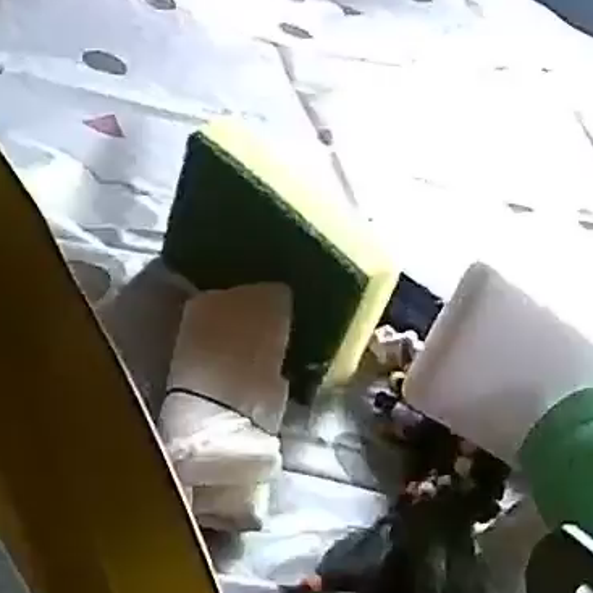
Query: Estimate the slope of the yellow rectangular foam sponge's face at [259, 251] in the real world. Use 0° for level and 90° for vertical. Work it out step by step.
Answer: Normal (right, down, forward): (-0.62, 0.28, -0.74)
Up: (0.36, -0.78, -0.51)
Result: 87°.
